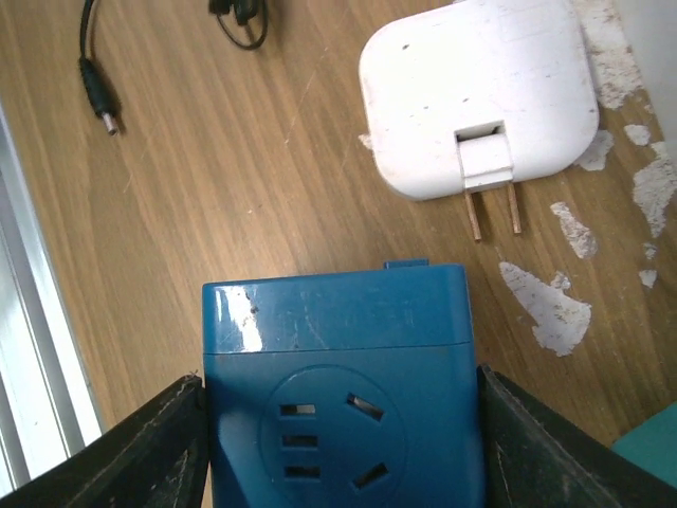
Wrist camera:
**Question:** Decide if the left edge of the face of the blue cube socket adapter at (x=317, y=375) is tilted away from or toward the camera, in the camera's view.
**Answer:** away from the camera

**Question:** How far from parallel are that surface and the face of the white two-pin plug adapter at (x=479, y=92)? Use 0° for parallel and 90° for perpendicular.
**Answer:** 8°

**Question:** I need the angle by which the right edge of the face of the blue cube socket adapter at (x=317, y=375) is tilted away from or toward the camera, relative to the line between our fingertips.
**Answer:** toward the camera by 7°

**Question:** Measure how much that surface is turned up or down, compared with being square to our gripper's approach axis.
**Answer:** up by 33°

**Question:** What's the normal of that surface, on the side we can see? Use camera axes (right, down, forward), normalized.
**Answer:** [-0.13, -0.13, -0.98]

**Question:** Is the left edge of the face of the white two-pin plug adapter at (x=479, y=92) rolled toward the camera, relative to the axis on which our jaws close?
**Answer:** no

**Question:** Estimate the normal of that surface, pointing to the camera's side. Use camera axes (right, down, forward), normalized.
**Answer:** [-0.21, 0.00, -0.98]

